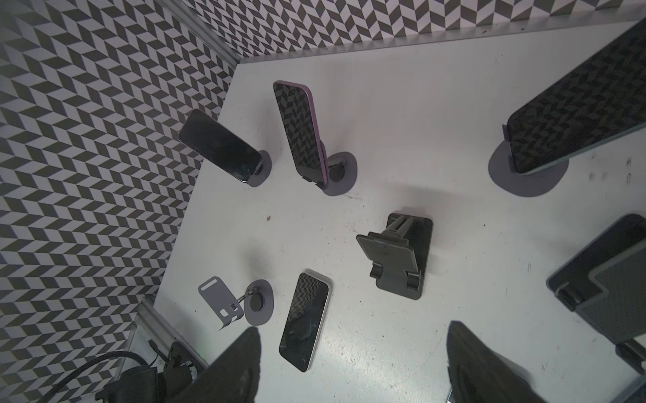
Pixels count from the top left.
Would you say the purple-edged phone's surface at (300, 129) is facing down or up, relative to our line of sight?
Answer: down
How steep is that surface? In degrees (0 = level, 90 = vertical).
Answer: 54 degrees
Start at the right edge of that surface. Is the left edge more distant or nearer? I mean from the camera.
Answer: more distant
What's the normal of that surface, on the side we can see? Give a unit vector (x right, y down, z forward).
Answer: x=-0.63, y=0.60, z=-0.50
